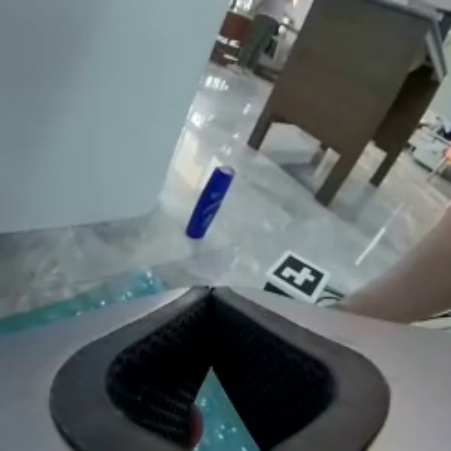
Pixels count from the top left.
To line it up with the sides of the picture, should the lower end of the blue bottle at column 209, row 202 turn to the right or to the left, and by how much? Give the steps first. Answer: Ends: lower column 191, row 237; upper column 226, row 166
Result: turn it right by 26°
